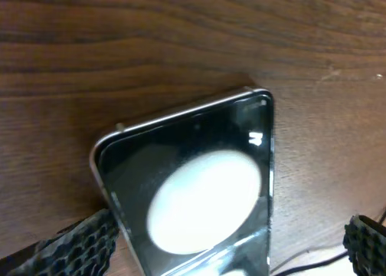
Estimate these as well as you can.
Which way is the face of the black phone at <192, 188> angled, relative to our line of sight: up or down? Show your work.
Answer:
Normal (right, down, forward): [0.40, 0.43, -0.81]
Result: Down.
